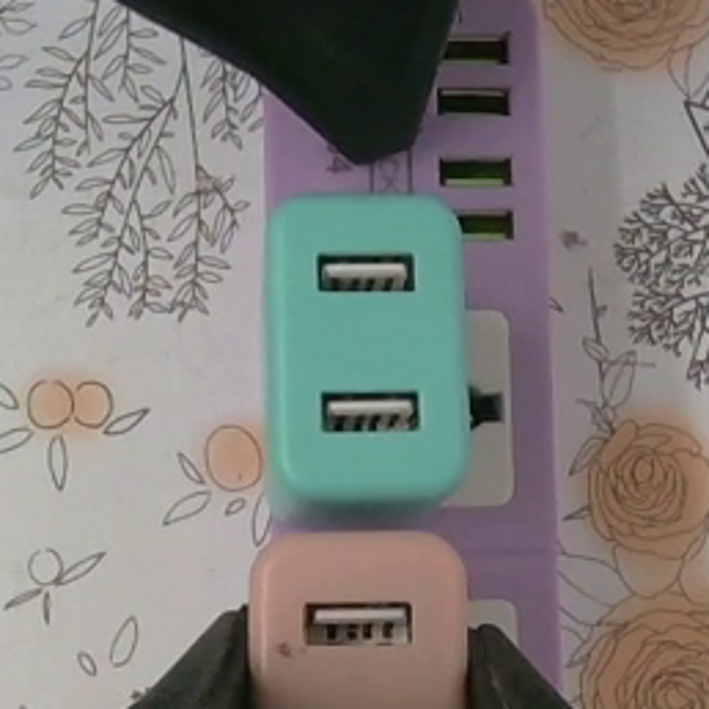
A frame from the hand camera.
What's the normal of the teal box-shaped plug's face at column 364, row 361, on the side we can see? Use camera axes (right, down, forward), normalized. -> x=0.05, y=-0.22, z=-0.97
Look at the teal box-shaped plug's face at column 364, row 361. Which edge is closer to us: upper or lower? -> The lower edge
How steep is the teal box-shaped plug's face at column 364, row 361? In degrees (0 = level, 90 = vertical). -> 2 deg
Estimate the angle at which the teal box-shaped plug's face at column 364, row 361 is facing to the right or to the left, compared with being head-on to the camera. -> To the right by 4 deg
